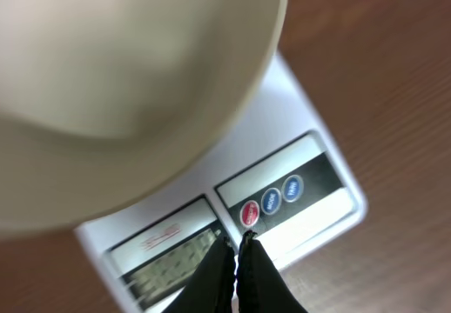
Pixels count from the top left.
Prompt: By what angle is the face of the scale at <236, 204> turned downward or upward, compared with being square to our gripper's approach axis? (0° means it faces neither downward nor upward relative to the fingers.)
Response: Up by 26 degrees

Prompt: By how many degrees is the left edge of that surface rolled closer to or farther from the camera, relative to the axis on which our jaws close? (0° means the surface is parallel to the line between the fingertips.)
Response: Closer by 2 degrees

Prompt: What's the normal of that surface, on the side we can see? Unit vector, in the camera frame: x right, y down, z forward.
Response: [-0.01, -0.01, -1.00]

